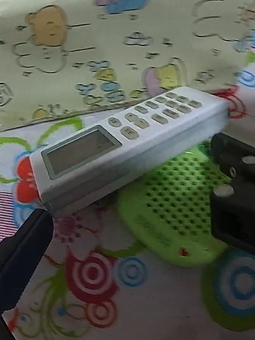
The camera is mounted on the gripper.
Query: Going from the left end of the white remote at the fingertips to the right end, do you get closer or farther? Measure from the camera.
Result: farther
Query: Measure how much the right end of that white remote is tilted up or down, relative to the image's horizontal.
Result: 28° up
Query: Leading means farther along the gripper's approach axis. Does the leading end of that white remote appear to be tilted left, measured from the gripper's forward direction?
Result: no
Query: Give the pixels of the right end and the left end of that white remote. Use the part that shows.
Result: column 223, row 95 and column 38, row 193
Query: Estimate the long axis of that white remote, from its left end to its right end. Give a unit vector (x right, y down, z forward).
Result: [0.86, -0.48, 0.19]
